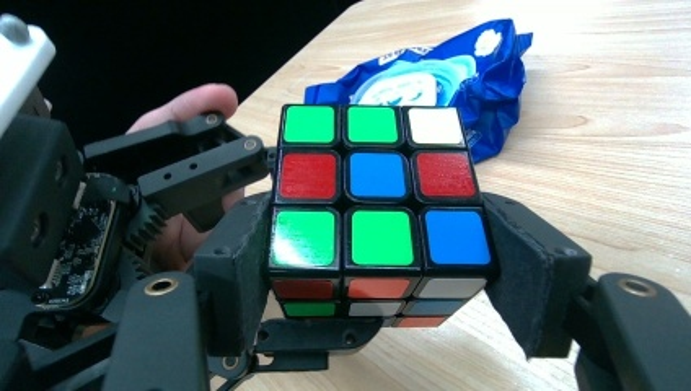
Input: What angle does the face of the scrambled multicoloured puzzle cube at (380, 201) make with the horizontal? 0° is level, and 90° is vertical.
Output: 29°
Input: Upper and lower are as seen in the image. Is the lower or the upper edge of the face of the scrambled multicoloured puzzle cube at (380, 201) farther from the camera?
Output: the upper edge
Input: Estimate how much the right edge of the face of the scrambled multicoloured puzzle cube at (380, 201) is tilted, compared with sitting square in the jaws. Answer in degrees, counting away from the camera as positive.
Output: 2
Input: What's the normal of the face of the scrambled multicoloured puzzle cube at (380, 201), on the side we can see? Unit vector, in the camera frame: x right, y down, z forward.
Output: (0.04, -0.51, -0.86)
